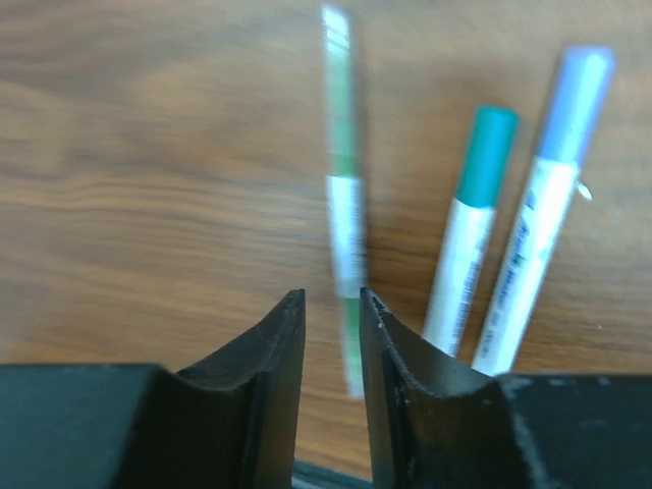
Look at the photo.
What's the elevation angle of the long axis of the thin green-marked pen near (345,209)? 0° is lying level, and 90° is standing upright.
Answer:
2°.
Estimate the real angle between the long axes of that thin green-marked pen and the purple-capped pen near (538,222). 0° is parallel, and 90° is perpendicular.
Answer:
9°.
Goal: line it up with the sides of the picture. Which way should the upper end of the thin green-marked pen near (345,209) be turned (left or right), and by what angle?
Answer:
Turn it 2° right.
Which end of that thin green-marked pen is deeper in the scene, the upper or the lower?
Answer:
The lower end.
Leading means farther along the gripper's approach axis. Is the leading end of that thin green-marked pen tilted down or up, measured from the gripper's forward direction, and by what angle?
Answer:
60° up.
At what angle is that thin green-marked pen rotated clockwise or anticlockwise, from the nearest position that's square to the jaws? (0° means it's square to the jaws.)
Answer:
3° anticlockwise.
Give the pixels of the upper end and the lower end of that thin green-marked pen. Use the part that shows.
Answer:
(337,4) and (353,397)
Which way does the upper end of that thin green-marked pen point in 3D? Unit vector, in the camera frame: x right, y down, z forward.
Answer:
[-0.06, -0.94, -0.32]
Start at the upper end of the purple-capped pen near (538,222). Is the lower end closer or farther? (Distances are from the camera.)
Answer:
Farther.
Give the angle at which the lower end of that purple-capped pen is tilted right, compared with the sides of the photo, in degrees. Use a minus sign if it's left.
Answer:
-17
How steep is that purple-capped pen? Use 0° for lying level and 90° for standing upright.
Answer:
1°.
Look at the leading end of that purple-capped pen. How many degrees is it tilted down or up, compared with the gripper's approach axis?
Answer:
63° up.
